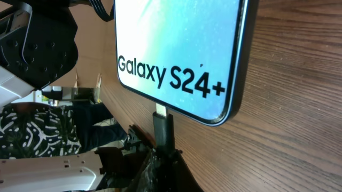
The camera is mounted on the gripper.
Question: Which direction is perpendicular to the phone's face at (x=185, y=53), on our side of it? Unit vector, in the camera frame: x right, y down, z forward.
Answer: x=-0.71, y=0.12, z=-0.69

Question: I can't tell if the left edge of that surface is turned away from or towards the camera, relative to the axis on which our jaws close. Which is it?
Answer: Away.

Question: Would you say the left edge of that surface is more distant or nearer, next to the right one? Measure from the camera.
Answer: More distant.

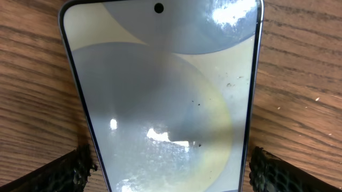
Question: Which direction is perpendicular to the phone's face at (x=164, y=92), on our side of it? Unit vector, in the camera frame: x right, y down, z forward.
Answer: x=0.03, y=0.40, z=-0.92

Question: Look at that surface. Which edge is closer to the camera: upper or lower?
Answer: The upper edge.

